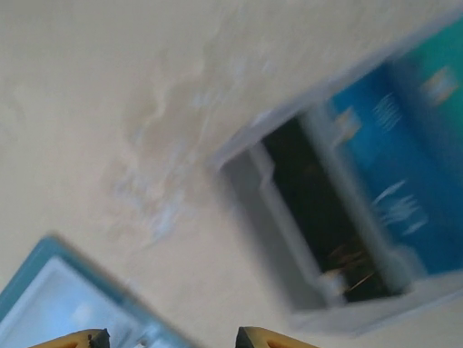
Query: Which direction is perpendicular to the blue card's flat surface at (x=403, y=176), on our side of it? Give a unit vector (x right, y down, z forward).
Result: (-0.49, 0.11, -0.86)
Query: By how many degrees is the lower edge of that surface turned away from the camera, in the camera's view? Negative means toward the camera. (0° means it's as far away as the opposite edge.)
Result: 7
